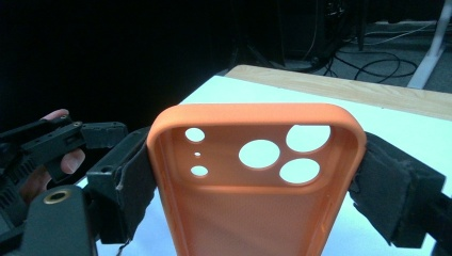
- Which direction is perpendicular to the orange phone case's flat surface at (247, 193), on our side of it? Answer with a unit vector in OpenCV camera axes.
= (-0.05, 0.45, -0.89)
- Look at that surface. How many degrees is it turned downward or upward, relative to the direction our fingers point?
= downward by 9°
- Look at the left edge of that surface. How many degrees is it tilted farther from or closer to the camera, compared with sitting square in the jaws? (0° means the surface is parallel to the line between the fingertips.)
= farther from the camera by 3°
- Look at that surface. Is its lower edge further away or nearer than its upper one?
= further away
